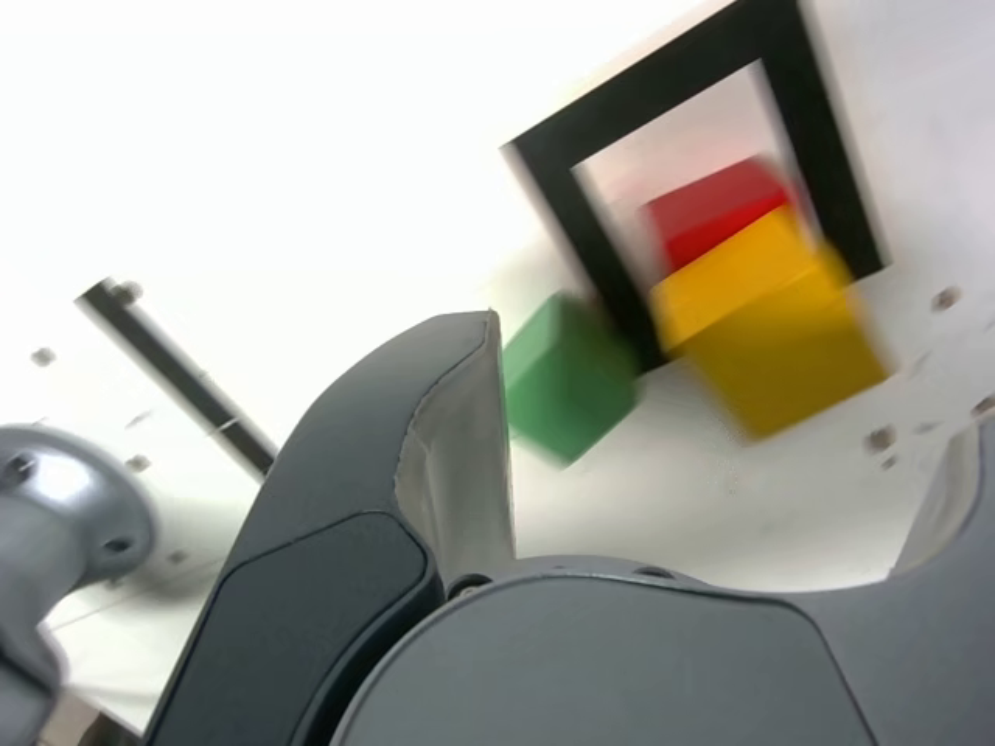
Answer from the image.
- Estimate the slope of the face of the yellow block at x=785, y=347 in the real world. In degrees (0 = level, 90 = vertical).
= 3°
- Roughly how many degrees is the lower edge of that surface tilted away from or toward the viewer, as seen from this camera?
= away by 30°
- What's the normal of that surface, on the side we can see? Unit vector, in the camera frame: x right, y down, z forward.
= [-0.14, 0.52, -0.85]
